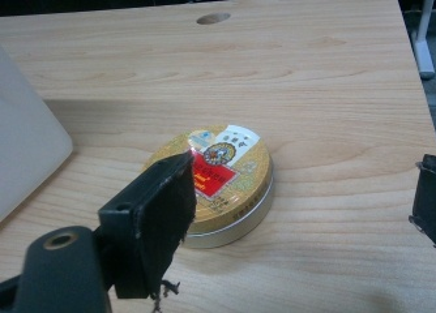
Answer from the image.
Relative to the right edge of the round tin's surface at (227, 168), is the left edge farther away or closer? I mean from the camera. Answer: farther away
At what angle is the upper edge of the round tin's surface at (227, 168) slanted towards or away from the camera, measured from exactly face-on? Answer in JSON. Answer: {"direction": "away", "degrees": 45}
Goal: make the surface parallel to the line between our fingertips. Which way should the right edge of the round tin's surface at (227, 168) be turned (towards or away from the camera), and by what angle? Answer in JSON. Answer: {"turn": "away", "degrees": 6}
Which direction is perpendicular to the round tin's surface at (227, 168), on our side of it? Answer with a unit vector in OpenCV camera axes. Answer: x=-0.24, y=-0.72, z=-0.65
